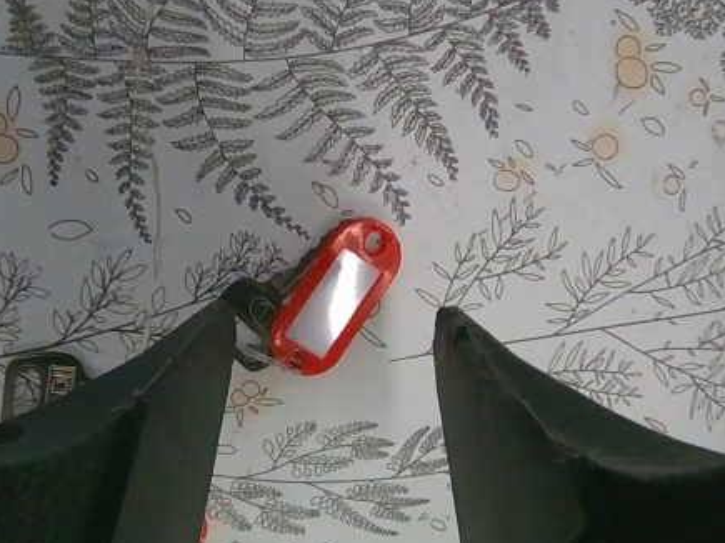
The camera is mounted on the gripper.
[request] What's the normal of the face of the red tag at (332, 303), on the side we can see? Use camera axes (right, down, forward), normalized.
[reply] (0.28, 0.15, -0.95)
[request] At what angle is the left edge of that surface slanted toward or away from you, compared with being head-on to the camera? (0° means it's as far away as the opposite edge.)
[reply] 14 degrees toward
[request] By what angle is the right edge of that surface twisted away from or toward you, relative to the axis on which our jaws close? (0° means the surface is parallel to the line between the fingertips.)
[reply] 14 degrees away
